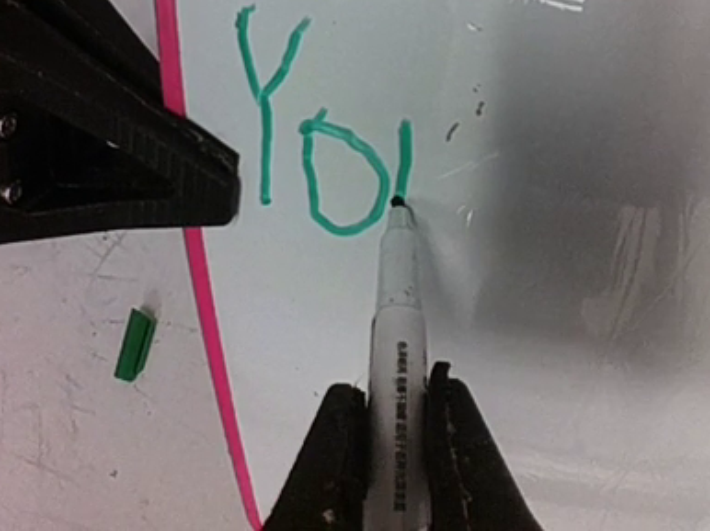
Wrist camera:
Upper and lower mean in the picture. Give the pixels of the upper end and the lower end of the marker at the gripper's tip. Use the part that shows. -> (398,197) and (398,530)
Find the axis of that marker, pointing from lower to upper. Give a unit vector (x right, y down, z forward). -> [0.06, -0.64, 0.77]
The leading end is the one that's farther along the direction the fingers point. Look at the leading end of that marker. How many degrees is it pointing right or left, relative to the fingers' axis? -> 0°
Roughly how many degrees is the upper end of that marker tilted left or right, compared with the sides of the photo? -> 0°
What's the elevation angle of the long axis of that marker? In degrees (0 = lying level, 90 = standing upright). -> 28°
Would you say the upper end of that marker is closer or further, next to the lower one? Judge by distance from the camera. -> Further
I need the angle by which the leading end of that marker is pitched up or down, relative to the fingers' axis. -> 3° down
